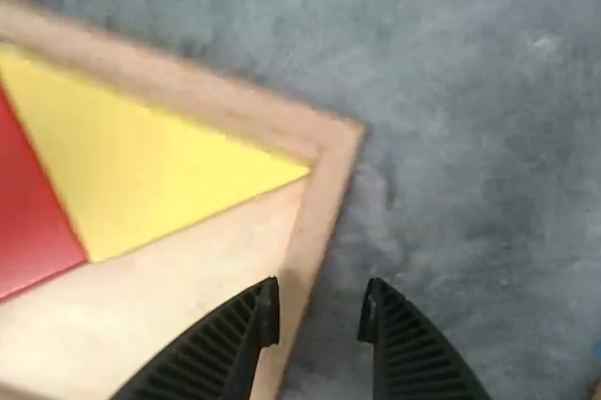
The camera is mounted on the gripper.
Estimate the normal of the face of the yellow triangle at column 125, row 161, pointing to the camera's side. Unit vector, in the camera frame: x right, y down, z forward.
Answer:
[0.06, 0.00, -1.00]
